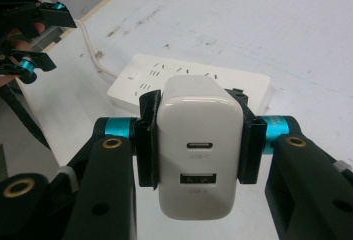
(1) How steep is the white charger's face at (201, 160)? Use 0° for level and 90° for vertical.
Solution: 55°
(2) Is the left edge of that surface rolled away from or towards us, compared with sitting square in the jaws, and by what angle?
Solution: towards by 1°
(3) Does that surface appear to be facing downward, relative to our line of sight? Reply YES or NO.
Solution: YES
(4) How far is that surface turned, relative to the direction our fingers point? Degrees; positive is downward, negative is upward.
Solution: 1
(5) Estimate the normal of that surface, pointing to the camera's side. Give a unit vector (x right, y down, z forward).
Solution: x=0.03, y=0.32, z=-0.95
